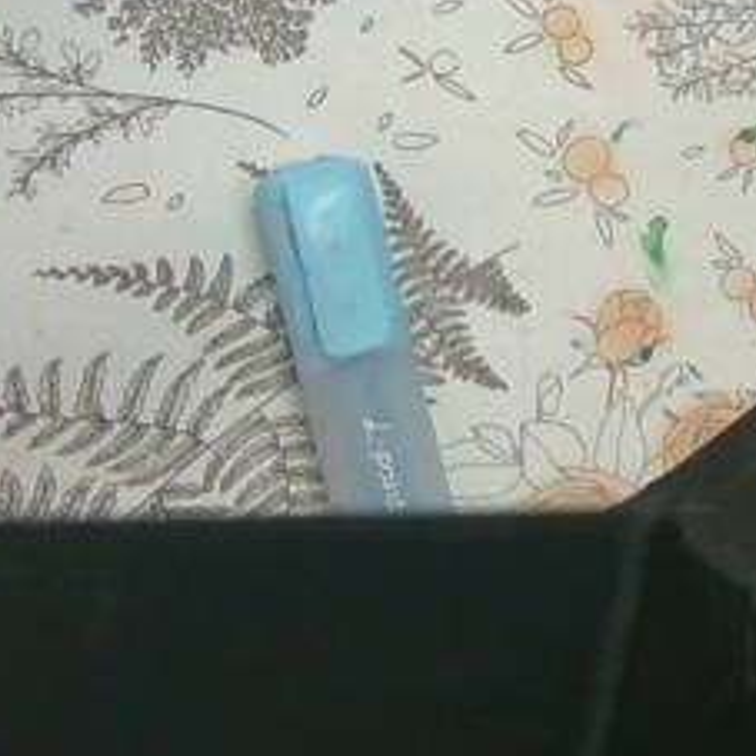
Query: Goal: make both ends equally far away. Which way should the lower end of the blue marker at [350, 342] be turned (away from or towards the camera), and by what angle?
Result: 0 deg.
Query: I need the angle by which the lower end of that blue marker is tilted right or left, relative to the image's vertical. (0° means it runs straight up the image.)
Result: 12 deg right.
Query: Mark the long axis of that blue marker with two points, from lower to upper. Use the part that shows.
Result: [390, 526] and [311, 160]
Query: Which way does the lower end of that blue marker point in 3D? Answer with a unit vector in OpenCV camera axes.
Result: [0.23, 0.97, 0.03]
